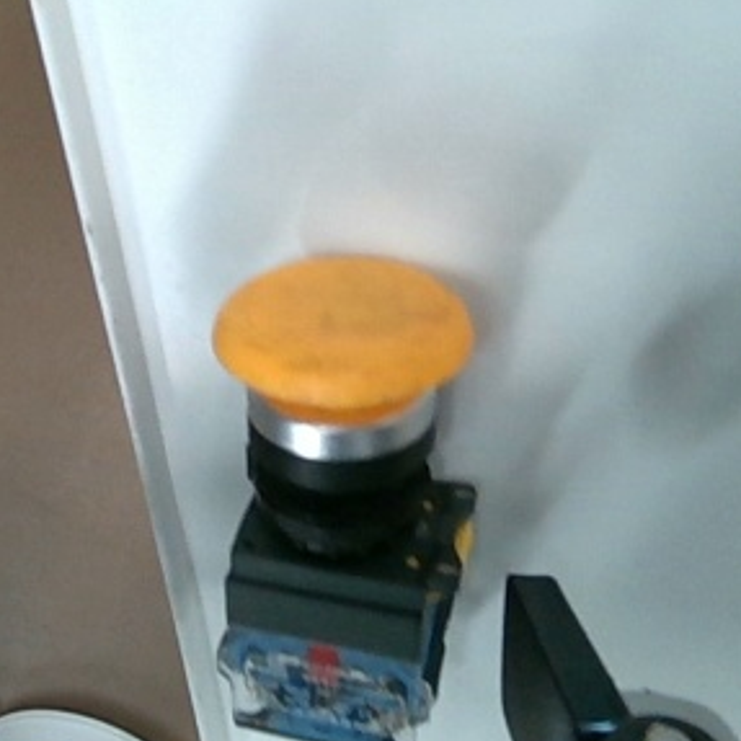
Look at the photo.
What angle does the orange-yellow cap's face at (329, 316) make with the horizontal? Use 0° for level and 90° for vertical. 78°
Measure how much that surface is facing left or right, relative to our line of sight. 2° right
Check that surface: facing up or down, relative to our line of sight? up
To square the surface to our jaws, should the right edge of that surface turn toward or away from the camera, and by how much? 0°
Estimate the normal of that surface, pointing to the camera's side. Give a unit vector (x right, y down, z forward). (0.04, -0.72, -0.69)
